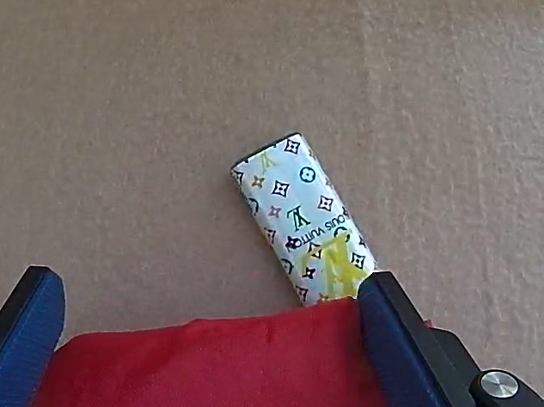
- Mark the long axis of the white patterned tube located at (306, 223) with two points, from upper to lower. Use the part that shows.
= (264, 146) and (347, 301)
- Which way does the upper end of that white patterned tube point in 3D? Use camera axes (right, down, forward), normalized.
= (-0.46, -0.86, 0.21)
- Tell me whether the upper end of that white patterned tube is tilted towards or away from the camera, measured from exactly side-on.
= Away.
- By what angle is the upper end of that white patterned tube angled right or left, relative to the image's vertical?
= 28° left.
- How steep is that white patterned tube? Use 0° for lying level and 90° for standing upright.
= 2°.
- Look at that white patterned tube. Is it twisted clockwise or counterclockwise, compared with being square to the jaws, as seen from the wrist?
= Counterclockwise.
